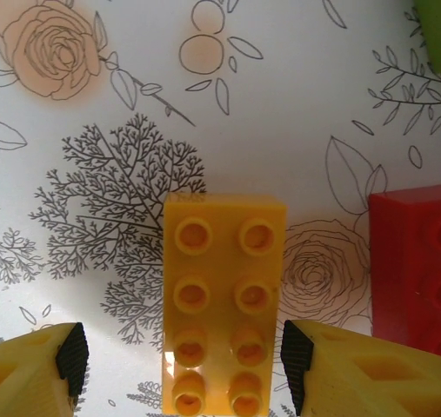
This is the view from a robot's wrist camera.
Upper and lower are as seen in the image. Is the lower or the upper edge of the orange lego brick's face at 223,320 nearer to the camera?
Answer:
The upper edge.
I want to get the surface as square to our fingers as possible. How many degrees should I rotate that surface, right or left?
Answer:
Turn it 1° right.
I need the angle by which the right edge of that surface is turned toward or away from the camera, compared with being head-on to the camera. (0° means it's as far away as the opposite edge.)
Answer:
6° away from the camera.
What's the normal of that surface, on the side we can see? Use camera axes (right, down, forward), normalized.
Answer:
(0.09, 0.21, -0.97)
